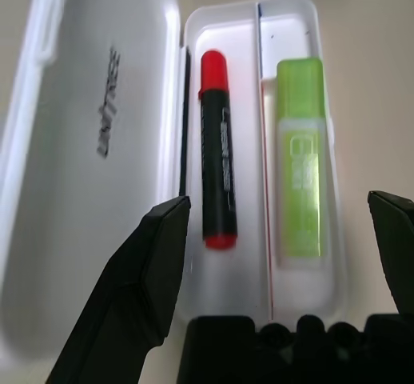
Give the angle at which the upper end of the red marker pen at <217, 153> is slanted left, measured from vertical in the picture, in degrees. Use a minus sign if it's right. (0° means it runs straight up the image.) 2
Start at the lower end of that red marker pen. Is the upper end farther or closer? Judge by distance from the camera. farther
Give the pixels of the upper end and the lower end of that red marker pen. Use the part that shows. <213, 50> and <220, 249>
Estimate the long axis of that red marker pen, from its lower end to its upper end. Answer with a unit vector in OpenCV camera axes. (-0.02, -0.95, 0.32)
